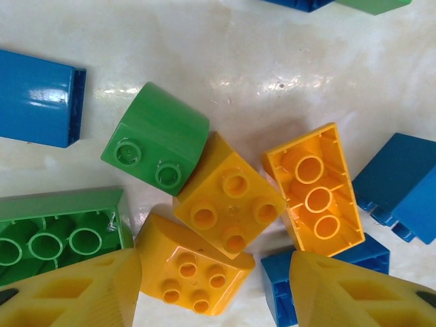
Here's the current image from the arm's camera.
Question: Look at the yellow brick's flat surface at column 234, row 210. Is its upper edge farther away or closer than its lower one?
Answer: Closer

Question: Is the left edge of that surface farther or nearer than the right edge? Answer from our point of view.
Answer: Nearer

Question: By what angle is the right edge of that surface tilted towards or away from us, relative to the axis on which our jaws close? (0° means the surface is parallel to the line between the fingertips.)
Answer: Away by 7 degrees

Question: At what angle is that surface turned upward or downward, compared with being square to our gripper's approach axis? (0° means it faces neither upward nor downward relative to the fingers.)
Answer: Up by 11 degrees

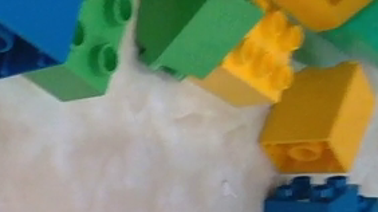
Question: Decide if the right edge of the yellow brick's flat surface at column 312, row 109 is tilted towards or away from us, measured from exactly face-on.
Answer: Towards

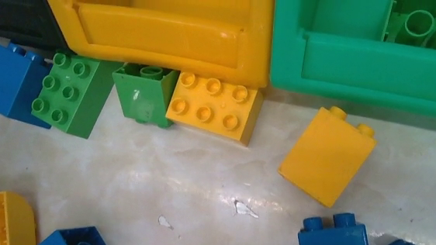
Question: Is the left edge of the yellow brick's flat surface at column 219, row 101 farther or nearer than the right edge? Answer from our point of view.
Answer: Farther

